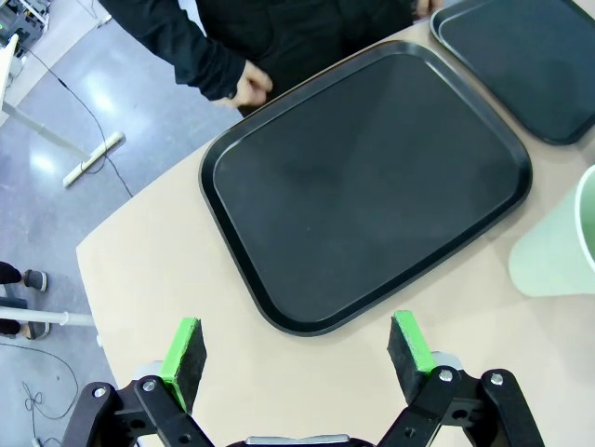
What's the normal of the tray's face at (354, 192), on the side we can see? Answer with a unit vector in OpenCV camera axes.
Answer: (-0.22, -0.28, -0.94)
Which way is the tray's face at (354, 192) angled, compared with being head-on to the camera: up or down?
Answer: Up
